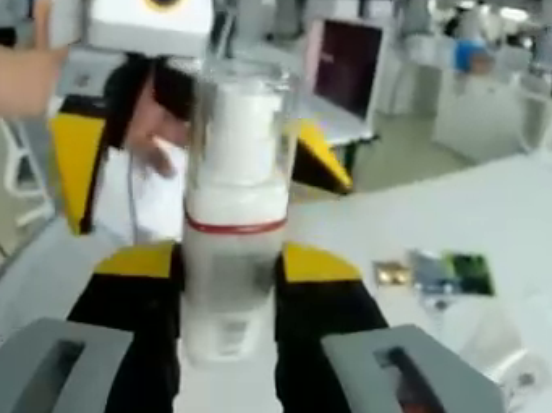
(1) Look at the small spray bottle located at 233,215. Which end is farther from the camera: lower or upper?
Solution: lower
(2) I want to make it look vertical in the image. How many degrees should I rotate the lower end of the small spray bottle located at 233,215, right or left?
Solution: turn it right by 6 degrees
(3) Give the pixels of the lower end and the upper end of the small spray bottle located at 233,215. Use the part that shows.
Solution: 217,366 and 248,61
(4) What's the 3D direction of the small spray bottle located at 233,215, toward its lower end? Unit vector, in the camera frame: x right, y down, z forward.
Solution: [-0.13, 0.85, 0.50]
